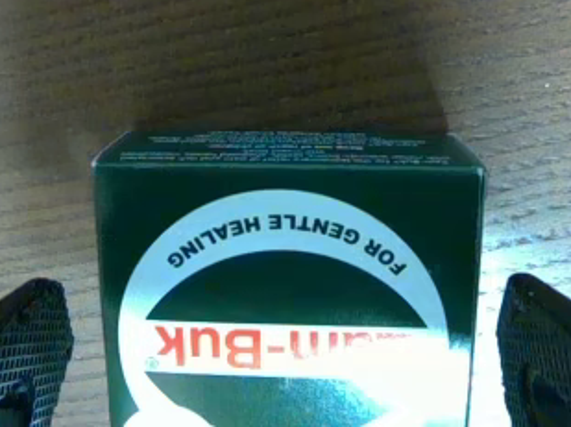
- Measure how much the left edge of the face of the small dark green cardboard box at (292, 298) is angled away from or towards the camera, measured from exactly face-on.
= 0 degrees.
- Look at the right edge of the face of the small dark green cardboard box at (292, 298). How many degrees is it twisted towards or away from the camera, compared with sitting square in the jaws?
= 2 degrees towards.
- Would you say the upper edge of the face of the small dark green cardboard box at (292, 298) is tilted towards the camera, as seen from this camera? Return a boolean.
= True
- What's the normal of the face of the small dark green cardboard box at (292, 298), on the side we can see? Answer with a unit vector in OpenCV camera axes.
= [-0.02, 0.34, -0.94]
